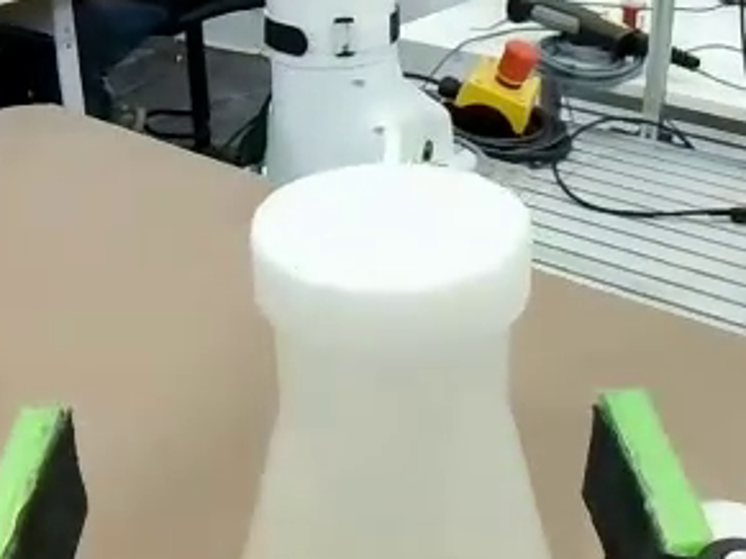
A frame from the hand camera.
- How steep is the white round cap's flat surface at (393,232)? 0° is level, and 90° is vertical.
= 1 degree.
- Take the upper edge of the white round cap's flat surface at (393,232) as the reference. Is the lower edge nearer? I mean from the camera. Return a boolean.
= True
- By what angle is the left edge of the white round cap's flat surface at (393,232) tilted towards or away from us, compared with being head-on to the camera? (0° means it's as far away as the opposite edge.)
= 0 degrees.
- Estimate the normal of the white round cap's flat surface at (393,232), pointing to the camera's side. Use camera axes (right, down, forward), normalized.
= (-0.01, -0.86, -0.50)
